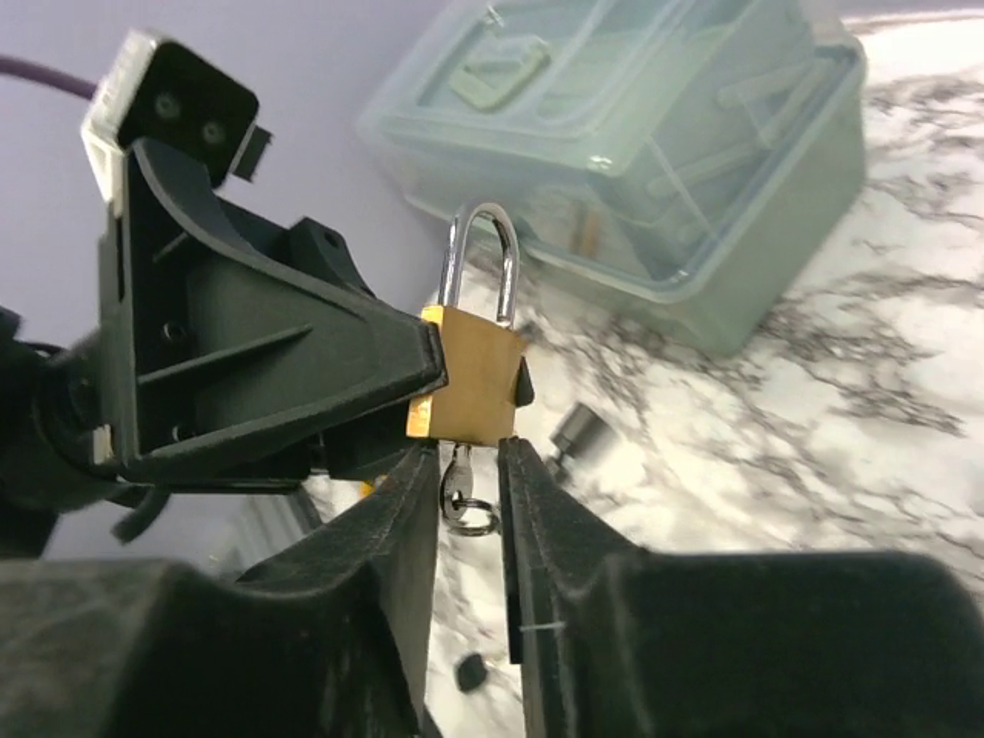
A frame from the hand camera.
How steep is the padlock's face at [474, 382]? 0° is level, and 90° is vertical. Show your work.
Normal (right, down, forward): x=0.81, y=0.00, z=-0.59
Up: x=-0.60, y=-0.48, z=-0.63
Result: 83 degrees.
